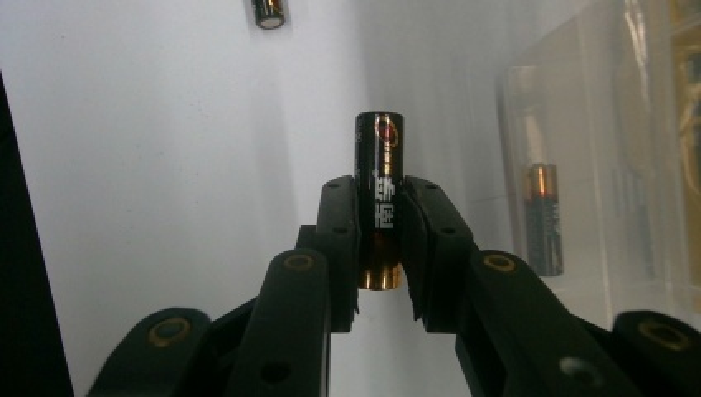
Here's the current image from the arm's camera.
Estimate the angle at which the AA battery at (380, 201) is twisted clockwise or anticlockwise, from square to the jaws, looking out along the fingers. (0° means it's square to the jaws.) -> 0 degrees.
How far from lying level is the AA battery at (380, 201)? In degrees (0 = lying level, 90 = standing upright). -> 1 degree.
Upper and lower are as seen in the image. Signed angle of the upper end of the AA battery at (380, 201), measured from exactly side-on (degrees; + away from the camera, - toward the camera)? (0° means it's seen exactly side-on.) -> -4
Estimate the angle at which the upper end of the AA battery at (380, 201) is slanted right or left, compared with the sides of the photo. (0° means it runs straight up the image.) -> Right by 1 degree.
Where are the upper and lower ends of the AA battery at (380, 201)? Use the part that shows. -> (381, 113) and (379, 290)
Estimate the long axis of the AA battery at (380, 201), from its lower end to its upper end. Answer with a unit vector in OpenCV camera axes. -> (0.01, -1.00, -0.06)
